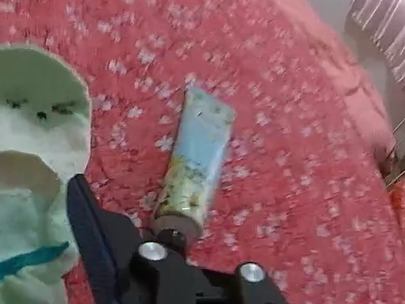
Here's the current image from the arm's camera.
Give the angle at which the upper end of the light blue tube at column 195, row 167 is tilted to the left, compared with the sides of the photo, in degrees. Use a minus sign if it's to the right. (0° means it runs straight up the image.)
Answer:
-15
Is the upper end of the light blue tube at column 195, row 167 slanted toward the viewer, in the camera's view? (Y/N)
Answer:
N
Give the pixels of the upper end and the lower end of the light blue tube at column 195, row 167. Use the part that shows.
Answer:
column 212, row 88 and column 171, row 243
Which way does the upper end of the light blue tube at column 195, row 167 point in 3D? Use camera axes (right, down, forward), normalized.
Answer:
(0.14, -0.58, 0.80)
